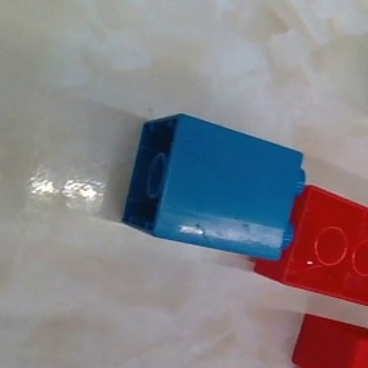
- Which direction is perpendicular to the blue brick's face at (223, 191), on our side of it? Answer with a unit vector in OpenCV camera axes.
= (0.35, 0.01, -0.94)
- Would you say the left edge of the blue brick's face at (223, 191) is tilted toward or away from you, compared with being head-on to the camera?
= toward me
